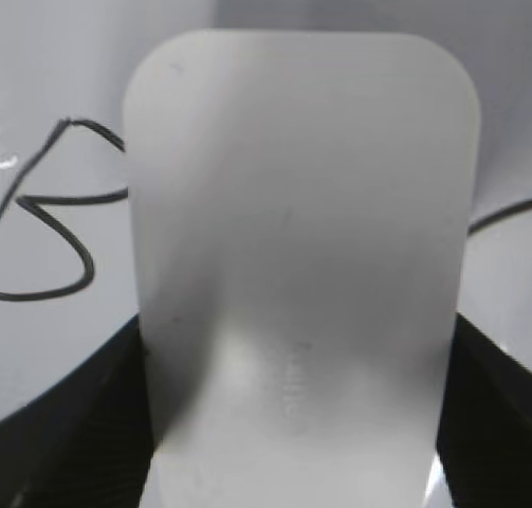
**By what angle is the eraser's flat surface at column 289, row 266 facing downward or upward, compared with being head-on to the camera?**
Down by 22 degrees

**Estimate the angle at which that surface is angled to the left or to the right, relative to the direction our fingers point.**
Left by 2 degrees

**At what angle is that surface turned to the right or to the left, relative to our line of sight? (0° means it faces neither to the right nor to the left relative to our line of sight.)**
Left by 2 degrees

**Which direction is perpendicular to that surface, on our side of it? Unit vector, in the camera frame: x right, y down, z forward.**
(-0.07, 0.35, -0.93)

